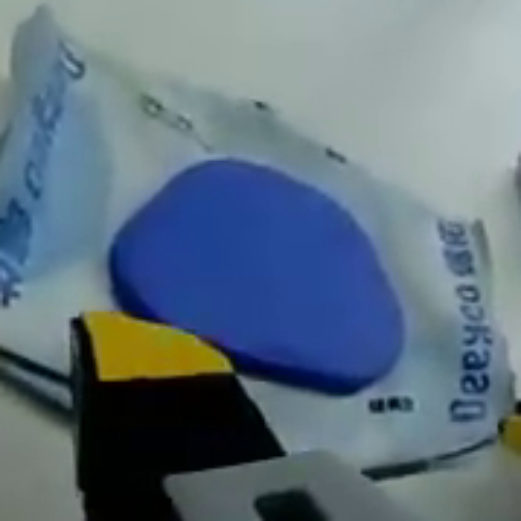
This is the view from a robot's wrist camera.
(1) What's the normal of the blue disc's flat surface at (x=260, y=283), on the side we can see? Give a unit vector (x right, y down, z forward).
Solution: [0.57, -0.41, -0.71]
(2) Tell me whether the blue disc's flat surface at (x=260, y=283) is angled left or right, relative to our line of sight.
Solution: right
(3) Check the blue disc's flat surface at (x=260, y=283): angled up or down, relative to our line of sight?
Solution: up
